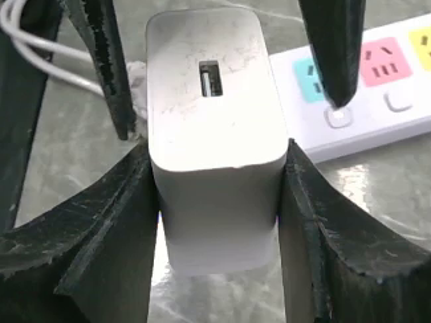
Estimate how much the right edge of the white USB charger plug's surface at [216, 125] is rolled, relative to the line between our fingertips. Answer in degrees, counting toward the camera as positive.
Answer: -1
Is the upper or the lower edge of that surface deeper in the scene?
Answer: Upper
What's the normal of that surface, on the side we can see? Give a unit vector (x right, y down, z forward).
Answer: [-0.02, -0.55, -0.83]
